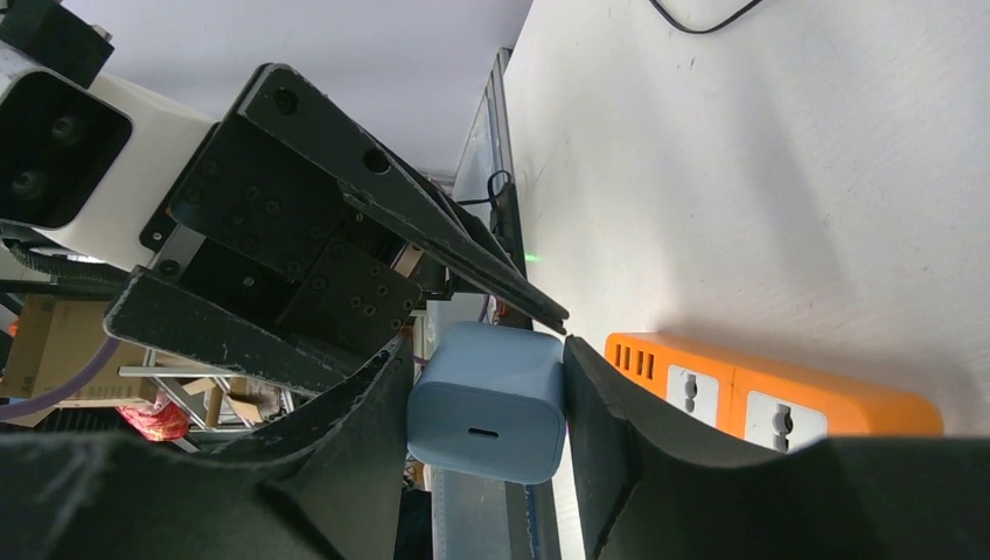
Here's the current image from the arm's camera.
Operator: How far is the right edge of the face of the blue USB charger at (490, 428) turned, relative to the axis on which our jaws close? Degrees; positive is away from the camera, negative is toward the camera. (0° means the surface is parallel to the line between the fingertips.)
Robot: -6
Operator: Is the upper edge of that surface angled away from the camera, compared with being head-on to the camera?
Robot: no
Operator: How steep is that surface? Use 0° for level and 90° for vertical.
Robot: 67°
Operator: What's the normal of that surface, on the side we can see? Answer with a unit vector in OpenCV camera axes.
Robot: (-0.12, 0.22, -0.97)
